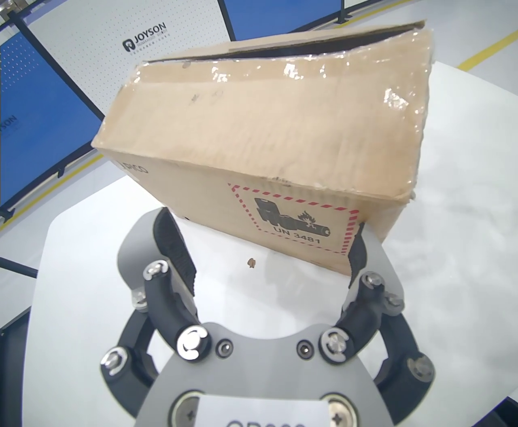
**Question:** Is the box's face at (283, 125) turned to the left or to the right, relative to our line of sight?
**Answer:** Left

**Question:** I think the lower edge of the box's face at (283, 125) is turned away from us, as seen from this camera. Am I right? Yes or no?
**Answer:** No

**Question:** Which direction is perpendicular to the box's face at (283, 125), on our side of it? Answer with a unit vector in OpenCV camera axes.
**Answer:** x=-0.34, y=-0.34, z=-0.88

